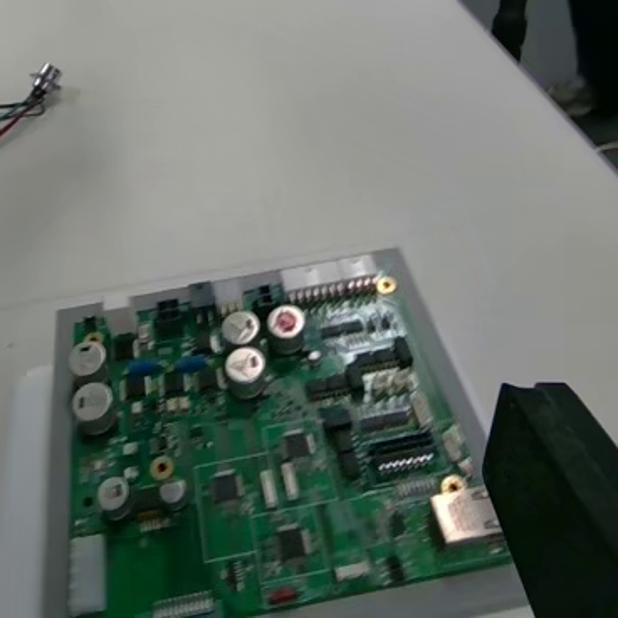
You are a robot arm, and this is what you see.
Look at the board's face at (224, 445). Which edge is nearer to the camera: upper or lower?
Lower

